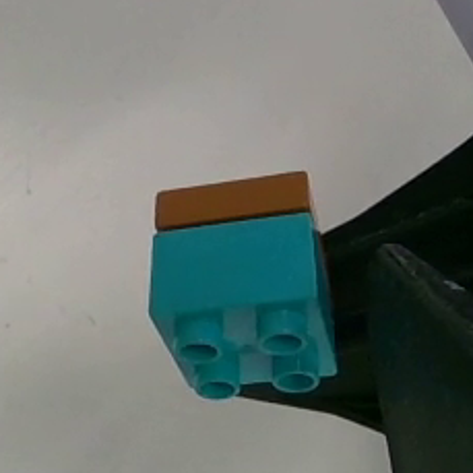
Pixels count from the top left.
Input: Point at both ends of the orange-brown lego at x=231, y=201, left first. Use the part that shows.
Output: x=153, y=210 and x=310, y=191
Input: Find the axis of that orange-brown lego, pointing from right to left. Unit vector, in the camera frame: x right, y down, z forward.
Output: [-0.98, 0.11, 0.18]
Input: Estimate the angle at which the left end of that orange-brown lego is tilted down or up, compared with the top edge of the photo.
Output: 7 degrees down
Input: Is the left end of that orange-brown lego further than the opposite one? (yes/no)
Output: Yes
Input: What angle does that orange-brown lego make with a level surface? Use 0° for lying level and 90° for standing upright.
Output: 51 degrees
